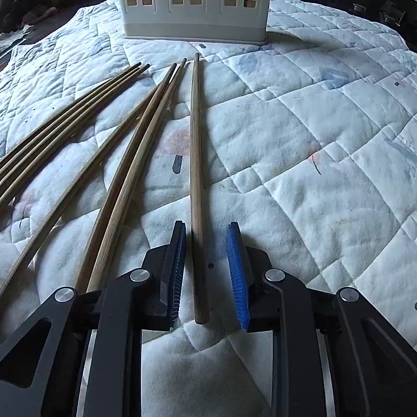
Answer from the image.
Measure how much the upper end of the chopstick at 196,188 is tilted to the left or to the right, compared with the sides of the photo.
To the left by 1°

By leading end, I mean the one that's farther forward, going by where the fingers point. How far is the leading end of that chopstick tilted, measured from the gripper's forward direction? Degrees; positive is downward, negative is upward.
-38

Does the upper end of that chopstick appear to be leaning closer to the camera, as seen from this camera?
No

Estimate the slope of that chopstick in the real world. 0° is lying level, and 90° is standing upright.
1°

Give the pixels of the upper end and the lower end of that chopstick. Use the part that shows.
194,52 and 200,324

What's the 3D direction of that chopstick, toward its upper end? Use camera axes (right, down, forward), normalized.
(-0.04, -0.88, 0.47)

